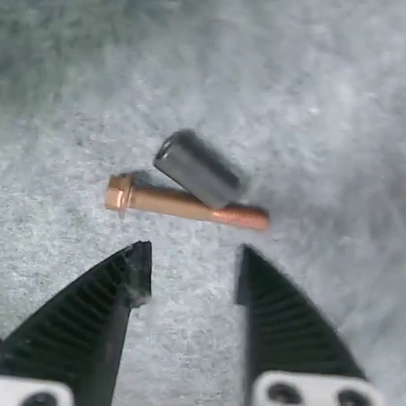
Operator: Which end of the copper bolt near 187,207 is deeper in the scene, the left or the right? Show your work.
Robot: Ends: right 268,223; left 106,191
Axis, left to right (right, down, forward): (0.96, 0.19, 0.20)
Result: Right.
